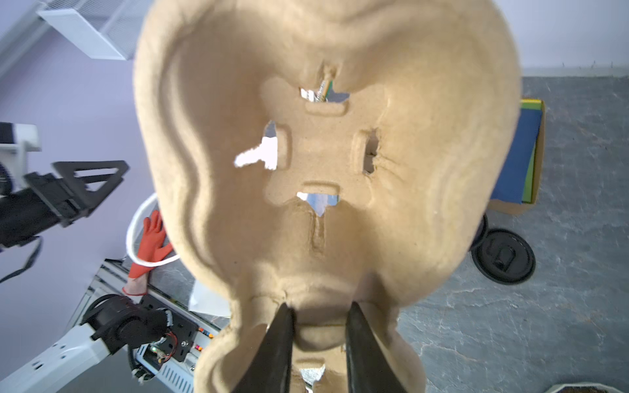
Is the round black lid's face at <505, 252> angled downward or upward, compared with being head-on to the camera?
up
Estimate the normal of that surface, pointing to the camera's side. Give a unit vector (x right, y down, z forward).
(-0.26, -0.39, -0.88)
